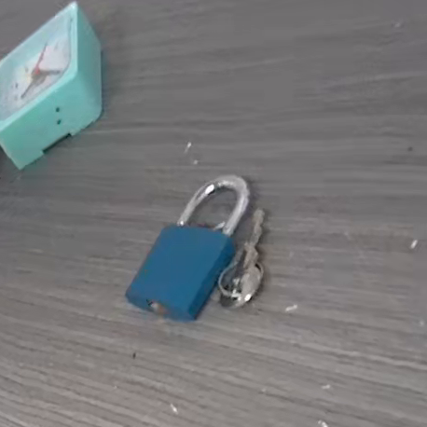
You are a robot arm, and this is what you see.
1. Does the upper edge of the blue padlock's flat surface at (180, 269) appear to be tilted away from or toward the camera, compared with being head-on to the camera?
away
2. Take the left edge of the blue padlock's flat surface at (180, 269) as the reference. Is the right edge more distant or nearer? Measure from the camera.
nearer
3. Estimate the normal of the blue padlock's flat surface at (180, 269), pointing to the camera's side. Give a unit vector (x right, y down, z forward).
x=-0.36, y=-0.60, z=-0.71
